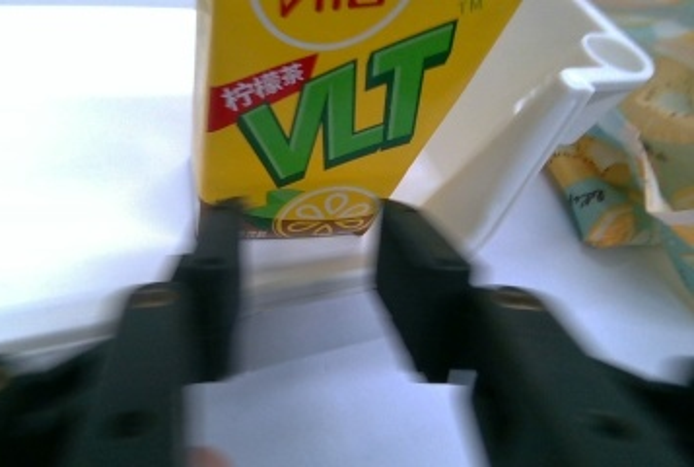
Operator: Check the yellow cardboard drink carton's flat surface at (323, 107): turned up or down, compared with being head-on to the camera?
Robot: Down.
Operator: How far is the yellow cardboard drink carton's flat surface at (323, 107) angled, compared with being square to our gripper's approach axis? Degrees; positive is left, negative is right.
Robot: -10
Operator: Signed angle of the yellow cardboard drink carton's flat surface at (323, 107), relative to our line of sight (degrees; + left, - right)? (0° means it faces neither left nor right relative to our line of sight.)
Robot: -14
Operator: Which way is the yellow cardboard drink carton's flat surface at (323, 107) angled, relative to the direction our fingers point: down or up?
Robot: Down.
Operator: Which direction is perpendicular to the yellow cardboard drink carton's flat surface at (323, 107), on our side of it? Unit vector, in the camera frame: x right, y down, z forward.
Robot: (0.22, 0.79, -0.57)
